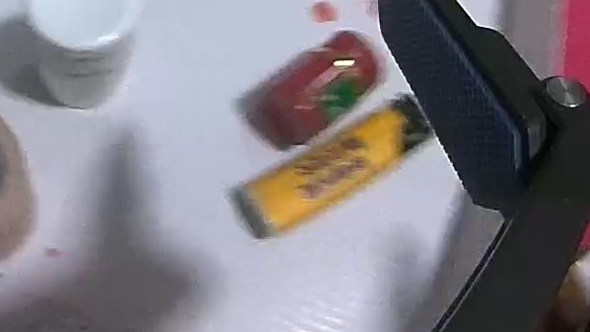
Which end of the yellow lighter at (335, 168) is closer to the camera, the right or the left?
The left end.
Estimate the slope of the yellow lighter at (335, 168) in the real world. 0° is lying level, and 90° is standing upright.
0°.
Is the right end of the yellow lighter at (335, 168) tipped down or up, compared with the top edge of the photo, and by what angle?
Up by 32°.
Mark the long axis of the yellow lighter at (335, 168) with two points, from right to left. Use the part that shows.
(420, 110) and (246, 220)
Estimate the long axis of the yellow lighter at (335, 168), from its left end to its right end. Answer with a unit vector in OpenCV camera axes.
[0.80, -0.47, 0.38]
